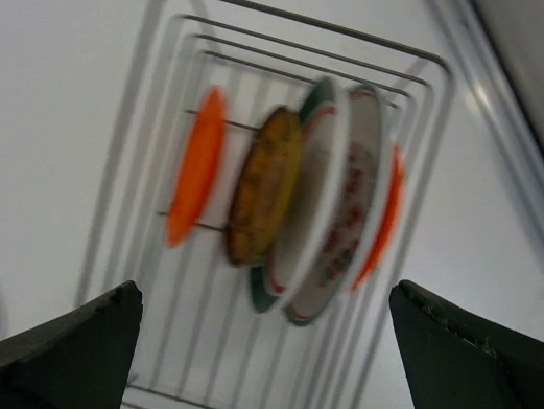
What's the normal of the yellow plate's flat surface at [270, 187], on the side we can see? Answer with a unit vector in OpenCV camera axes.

x=-0.90, y=-0.28, z=-0.35

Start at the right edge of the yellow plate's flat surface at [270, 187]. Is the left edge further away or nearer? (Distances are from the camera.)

Further away

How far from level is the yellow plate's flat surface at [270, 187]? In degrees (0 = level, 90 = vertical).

68°

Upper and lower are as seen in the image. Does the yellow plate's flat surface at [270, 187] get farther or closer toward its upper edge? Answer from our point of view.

Farther

